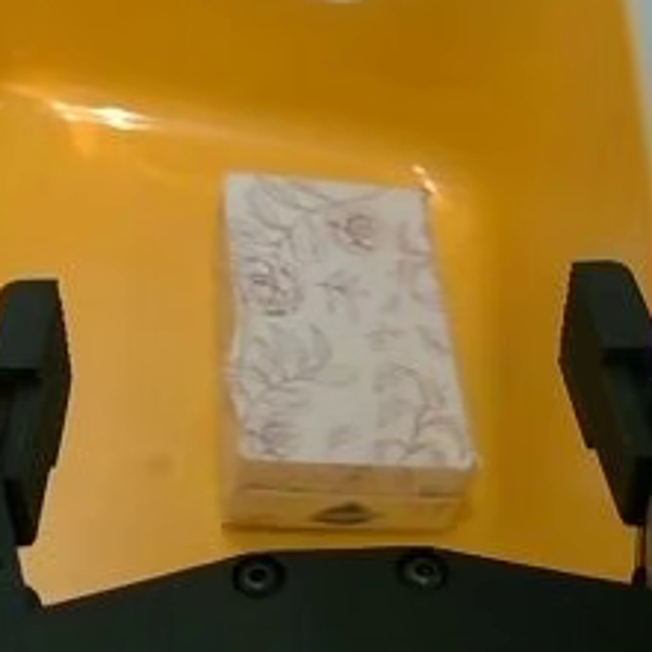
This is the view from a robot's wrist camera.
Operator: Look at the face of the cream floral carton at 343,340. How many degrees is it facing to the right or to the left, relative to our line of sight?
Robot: 16 degrees right
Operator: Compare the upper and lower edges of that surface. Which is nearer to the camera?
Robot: Lower
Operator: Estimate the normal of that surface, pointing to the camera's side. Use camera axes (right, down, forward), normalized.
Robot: (0.22, -0.55, -0.80)
